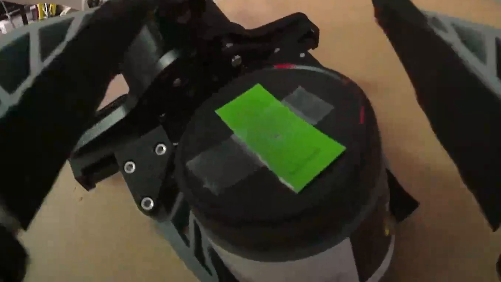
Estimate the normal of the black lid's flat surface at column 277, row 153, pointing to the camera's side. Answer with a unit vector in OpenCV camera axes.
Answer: (-0.27, -0.65, -0.71)
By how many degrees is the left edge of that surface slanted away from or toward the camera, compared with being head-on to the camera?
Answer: away by 17 degrees
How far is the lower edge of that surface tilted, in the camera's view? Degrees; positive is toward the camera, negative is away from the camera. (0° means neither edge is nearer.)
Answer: 40
